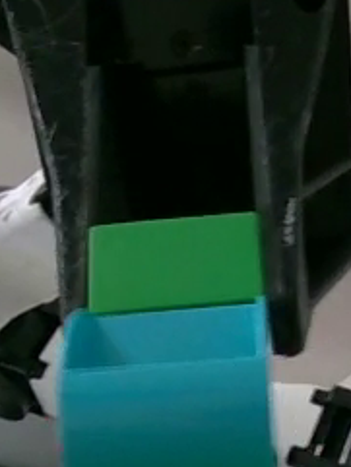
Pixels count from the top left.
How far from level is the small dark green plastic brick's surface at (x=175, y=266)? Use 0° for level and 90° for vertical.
50°
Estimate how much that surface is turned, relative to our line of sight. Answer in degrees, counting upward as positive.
38
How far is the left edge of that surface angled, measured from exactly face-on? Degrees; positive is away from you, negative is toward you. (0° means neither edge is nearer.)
11
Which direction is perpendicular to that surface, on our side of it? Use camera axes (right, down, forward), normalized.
[-0.14, -0.64, -0.76]
